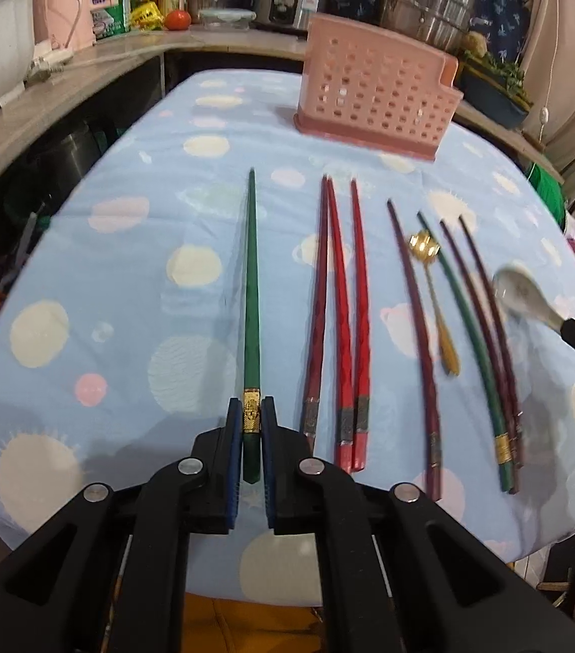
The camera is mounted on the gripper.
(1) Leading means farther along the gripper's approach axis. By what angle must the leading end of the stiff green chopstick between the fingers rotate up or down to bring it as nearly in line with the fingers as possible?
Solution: Turn it 37 degrees down
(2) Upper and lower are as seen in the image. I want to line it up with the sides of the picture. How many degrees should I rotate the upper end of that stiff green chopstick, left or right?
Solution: 0 degrees
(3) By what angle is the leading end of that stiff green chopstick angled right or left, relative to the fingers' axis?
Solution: 0 degrees
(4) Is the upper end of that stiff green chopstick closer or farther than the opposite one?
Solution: Farther
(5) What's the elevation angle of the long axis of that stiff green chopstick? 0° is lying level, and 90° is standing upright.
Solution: 10 degrees
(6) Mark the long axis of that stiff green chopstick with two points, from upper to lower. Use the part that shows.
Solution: (251, 169) and (253, 483)
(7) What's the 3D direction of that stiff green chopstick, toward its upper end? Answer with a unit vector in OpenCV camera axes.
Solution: [-0.08, -0.79, 0.61]
